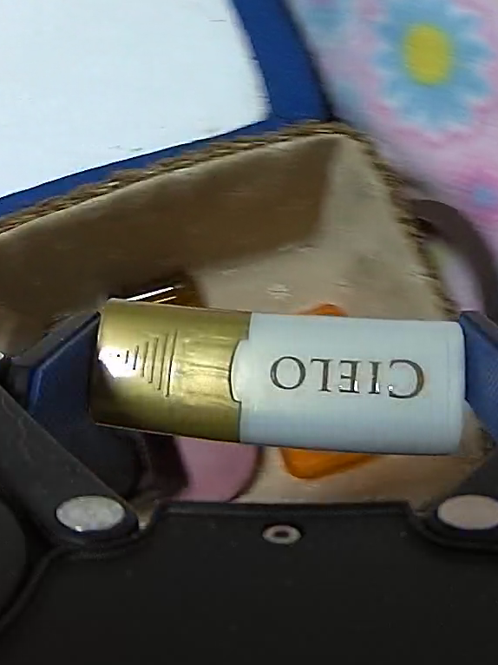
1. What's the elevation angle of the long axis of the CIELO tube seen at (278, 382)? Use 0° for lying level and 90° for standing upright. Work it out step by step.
Ends: right (464, 396); left (94, 357)
Axis, left to right (right, down, forward): x=0.98, y=0.10, z=-0.15
Up: x=-0.05, y=-0.19, z=-0.98
Result: 4 degrees.
